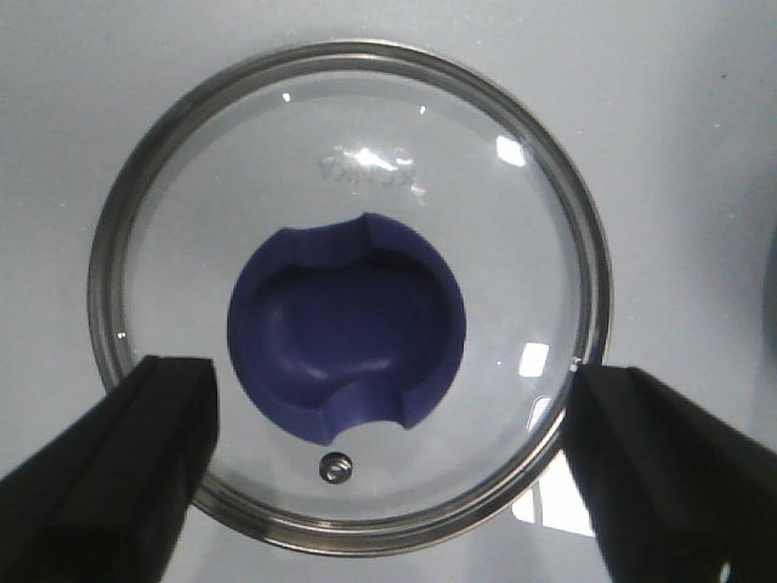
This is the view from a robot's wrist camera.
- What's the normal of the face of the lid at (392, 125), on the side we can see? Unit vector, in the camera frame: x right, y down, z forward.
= [0.01, 0.10, -1.00]
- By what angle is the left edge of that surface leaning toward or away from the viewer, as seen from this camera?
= 1° toward the viewer
